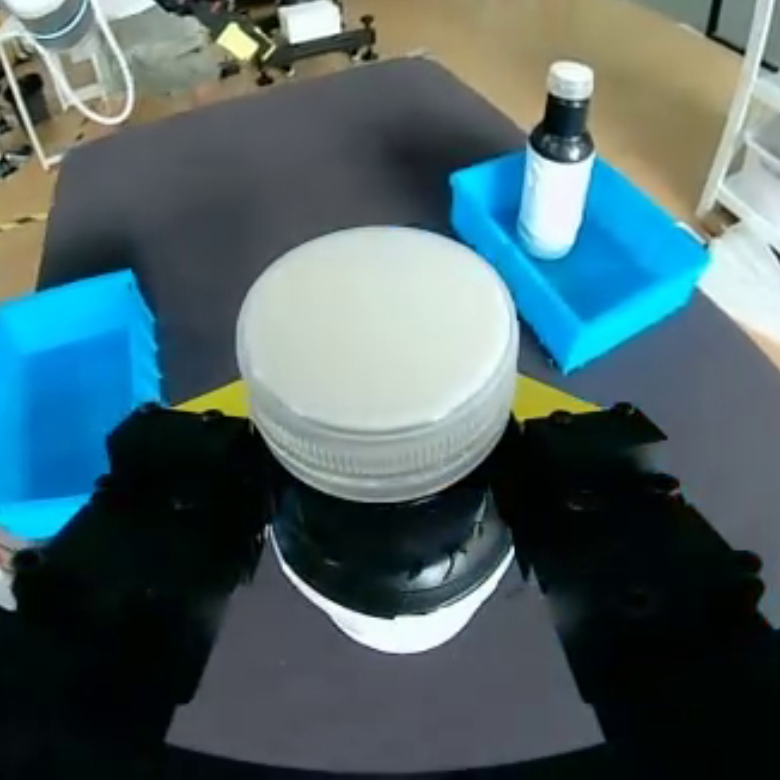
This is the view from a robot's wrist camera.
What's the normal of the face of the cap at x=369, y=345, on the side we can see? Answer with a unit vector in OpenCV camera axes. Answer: [-0.02, -0.39, -0.92]
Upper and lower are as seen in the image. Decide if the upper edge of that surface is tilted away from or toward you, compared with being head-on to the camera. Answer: away
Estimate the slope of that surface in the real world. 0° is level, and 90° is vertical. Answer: 6°
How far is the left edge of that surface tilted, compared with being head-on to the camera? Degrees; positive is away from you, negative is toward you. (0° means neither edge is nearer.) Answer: 4
